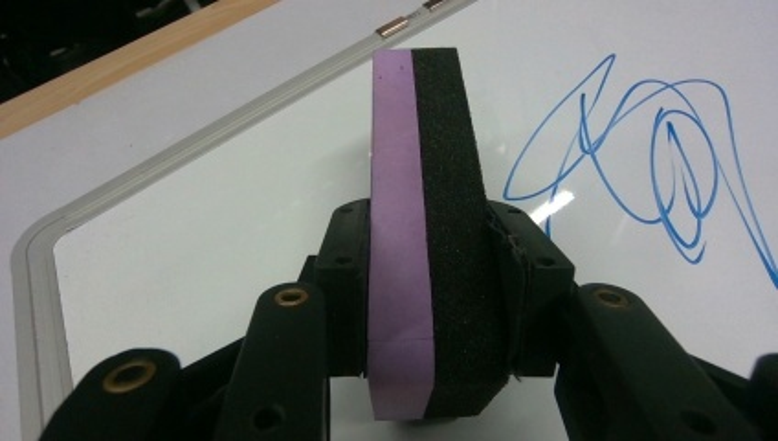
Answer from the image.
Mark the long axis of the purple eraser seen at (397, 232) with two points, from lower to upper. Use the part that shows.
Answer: (402, 419) and (392, 50)
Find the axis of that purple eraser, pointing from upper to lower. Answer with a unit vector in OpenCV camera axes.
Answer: x=0.01, y=0.87, z=-0.49
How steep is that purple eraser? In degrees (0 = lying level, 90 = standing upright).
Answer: 4°
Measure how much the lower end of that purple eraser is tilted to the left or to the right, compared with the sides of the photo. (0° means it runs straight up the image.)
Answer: Right by 2°
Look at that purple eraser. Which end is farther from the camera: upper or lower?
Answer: Upper
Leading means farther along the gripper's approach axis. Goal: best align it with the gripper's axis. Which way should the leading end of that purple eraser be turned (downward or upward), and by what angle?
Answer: Turn it down by 43°
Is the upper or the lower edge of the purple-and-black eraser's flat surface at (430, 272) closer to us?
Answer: Lower
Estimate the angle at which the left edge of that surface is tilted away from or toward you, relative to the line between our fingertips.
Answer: Toward by 1°
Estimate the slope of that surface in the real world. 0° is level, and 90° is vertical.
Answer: 11°
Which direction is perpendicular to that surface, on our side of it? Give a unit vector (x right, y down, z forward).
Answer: x=0.01, y=-0.50, z=-0.86
